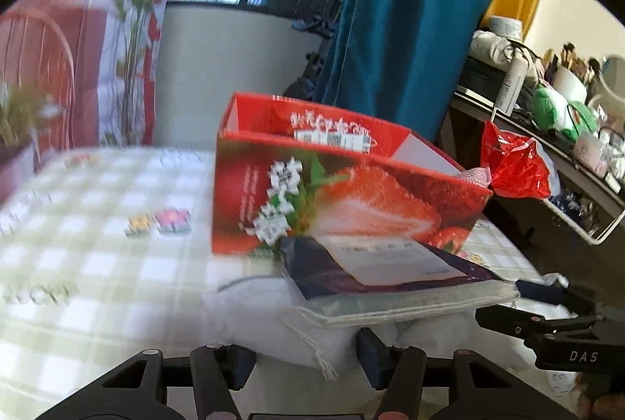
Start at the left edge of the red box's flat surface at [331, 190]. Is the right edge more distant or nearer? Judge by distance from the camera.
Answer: More distant
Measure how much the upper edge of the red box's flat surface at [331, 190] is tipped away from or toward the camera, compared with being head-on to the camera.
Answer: Toward by 28 degrees
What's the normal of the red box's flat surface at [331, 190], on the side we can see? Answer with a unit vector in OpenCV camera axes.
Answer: x=0.17, y=0.52, z=-0.84
